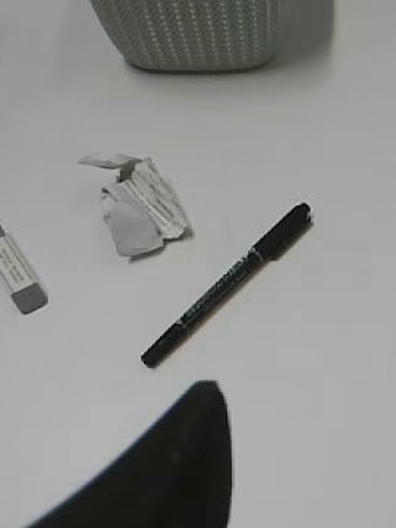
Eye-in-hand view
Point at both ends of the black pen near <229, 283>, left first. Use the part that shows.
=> <144, 362> and <309, 208>
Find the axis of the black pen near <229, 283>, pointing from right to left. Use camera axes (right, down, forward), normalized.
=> (-0.69, 0.63, -0.35)
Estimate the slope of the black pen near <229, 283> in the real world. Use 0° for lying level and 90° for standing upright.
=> 1°.
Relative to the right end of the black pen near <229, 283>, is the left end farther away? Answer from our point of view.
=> No.
